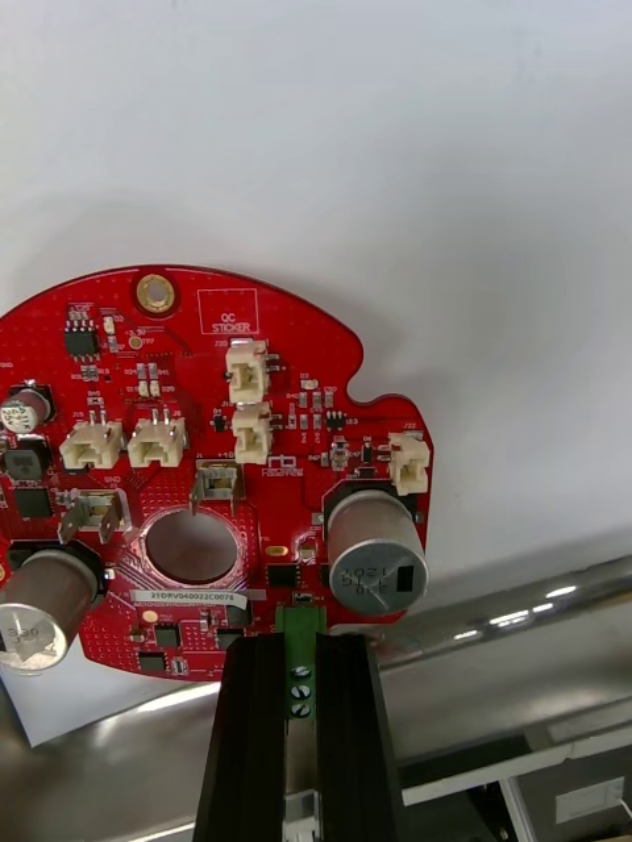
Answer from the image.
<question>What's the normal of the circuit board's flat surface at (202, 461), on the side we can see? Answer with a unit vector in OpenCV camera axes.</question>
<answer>[0.07, 0.40, -0.91]</answer>
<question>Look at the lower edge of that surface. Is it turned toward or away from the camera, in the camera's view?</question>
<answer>Away</answer>
